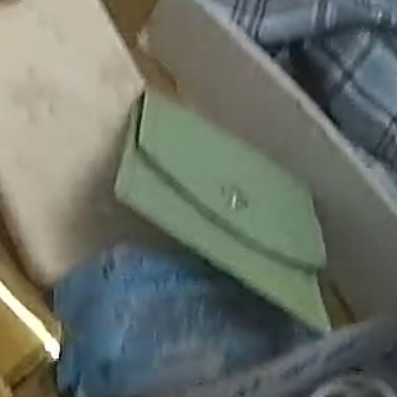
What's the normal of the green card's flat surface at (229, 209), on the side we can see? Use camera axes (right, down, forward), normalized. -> [0.57, -0.72, -0.39]
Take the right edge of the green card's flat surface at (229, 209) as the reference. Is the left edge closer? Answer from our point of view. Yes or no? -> Yes.
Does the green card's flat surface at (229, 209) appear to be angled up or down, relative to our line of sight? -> Up.
